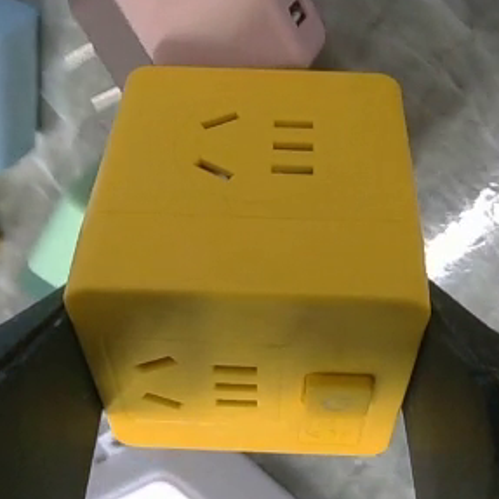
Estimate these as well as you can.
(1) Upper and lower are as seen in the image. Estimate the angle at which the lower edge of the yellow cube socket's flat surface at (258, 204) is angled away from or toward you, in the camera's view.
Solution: toward by 41 degrees
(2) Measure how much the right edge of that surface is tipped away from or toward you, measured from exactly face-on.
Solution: toward by 1 degree
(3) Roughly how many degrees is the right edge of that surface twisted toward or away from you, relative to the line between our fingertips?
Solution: away by 1 degree
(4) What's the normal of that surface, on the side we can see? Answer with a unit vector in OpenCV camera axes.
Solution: x=-0.02, y=-0.61, z=-0.79
